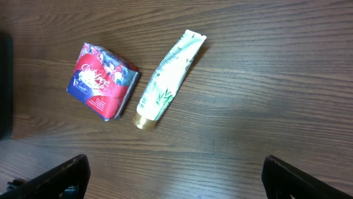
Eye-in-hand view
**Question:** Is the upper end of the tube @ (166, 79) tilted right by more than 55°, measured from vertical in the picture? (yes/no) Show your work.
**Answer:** Ends: upper (195, 29); lower (139, 128)
Result: No

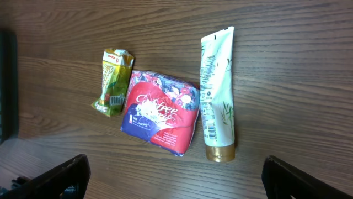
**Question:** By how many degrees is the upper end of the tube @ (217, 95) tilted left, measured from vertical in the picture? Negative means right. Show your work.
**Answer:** Ends: upper (214, 28); lower (220, 161)
Result: 3

